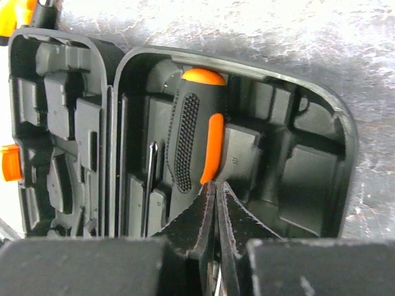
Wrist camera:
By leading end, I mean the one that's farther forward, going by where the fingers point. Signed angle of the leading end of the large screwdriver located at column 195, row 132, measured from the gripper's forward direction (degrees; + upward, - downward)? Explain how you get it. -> Ends: upper column 204, row 68; lower column 188, row 193
Axis, lower to upper (right, down, forward): (0.13, -0.97, -0.23)
Fingers: (0.05, -0.76, 0.65)
Result: 53
